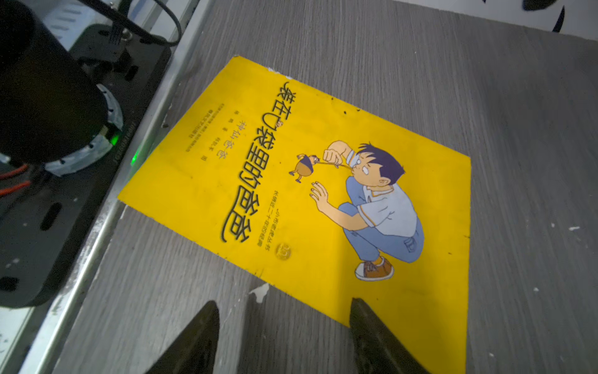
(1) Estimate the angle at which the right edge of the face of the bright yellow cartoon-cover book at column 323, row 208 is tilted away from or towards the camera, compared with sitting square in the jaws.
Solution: 5 deg away
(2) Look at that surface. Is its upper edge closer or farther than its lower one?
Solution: farther
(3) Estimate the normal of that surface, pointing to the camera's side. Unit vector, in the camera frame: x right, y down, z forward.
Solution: (0.15, -0.39, -0.91)
